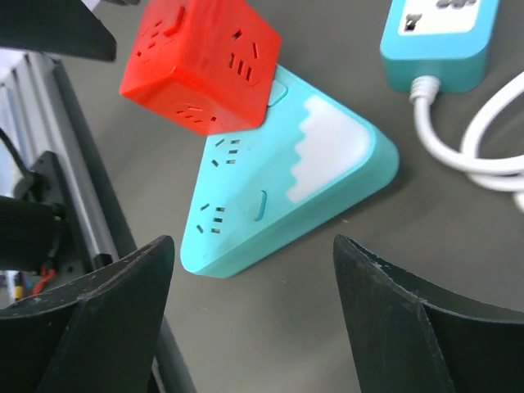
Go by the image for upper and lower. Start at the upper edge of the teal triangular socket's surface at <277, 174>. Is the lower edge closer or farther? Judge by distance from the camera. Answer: closer
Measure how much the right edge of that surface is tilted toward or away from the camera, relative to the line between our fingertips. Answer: toward the camera by 40°
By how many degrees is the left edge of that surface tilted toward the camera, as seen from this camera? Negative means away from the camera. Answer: -39
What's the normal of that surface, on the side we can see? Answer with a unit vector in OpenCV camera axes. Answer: [-0.64, -0.25, -0.73]
